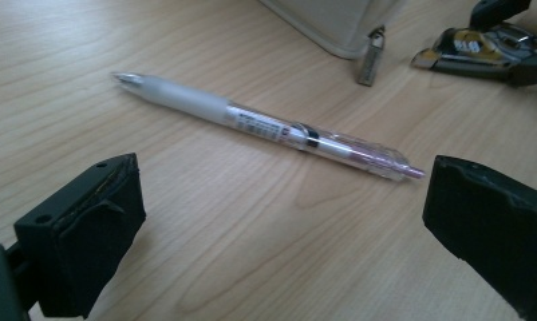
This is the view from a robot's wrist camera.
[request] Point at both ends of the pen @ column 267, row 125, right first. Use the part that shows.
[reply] column 423, row 175 and column 112, row 77
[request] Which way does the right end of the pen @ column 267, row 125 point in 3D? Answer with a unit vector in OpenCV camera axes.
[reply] x=0.95, y=0.29, z=0.11
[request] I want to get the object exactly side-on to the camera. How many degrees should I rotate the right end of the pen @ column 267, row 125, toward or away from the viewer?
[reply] turn it 5 degrees toward the viewer
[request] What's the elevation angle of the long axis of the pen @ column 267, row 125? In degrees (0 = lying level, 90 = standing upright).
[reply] 0 degrees
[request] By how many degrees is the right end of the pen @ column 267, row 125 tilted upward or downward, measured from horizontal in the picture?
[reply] 18 degrees downward
